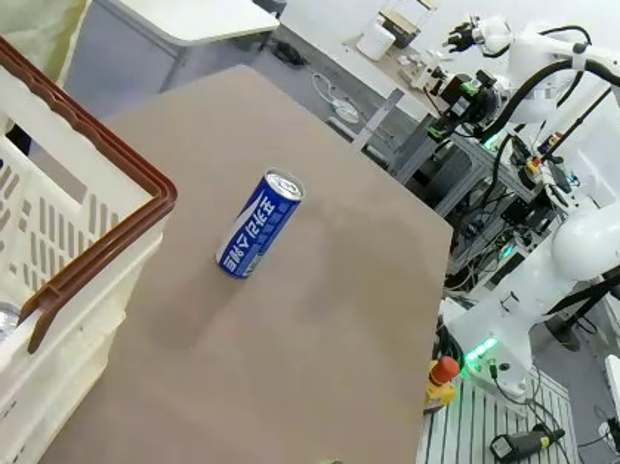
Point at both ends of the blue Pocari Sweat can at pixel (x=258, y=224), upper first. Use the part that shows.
(x=290, y=175) and (x=228, y=273)
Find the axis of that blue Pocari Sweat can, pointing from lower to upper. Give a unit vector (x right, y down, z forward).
x=0.52, y=-0.72, z=-0.46
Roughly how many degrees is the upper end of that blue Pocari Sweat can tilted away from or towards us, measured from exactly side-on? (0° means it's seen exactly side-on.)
30 deg towards
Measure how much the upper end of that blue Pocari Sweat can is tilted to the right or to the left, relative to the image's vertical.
32 deg right
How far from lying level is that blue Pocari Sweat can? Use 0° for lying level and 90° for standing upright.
87 deg
